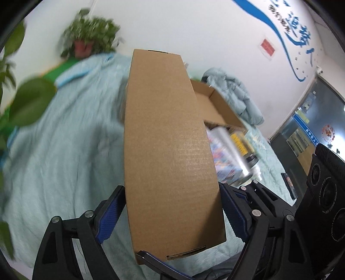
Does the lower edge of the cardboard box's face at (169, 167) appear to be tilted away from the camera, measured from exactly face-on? No.
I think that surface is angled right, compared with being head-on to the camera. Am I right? Yes.
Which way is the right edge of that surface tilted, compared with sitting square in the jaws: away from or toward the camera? Away from the camera.
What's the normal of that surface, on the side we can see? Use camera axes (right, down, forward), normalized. [0.26, -0.43, -0.86]
